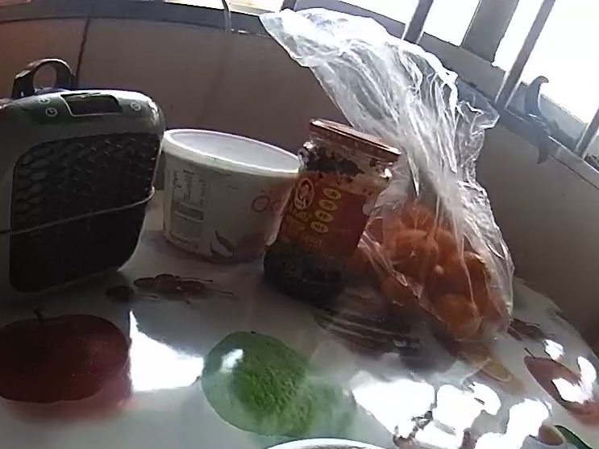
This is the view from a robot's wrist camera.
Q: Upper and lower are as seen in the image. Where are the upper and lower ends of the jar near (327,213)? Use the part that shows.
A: (359,131) and (294,296)
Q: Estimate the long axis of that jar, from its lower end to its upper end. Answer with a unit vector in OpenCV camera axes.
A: (0.31, -0.89, -0.32)
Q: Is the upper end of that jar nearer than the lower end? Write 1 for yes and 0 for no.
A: 1
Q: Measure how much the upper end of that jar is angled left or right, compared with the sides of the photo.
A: right by 21°
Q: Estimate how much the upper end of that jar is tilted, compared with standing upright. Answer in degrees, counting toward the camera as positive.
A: 0
